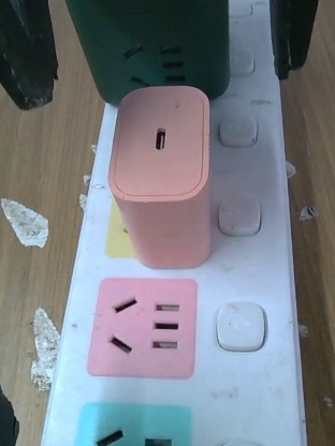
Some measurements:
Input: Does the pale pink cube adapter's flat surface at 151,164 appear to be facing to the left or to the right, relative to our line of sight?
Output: to the left
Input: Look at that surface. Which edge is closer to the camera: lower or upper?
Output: the lower edge
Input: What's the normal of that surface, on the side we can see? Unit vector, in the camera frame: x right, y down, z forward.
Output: x=-0.10, y=-0.51, z=-0.85
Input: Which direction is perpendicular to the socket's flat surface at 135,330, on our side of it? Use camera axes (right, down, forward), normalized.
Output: x=-0.12, y=-0.53, z=-0.84
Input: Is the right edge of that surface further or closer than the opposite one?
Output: closer
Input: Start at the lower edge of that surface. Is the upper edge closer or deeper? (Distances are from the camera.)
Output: deeper
